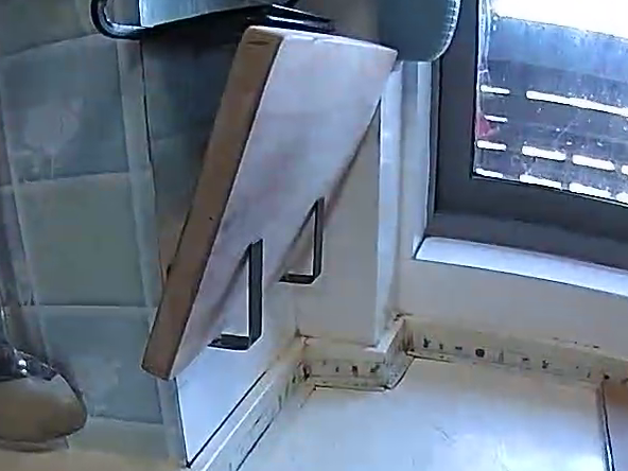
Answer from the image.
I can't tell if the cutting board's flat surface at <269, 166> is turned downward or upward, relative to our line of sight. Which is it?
Down.
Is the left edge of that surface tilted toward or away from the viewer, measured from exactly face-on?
Toward.
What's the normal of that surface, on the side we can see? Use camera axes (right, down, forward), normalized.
x=0.89, y=0.41, z=-0.19
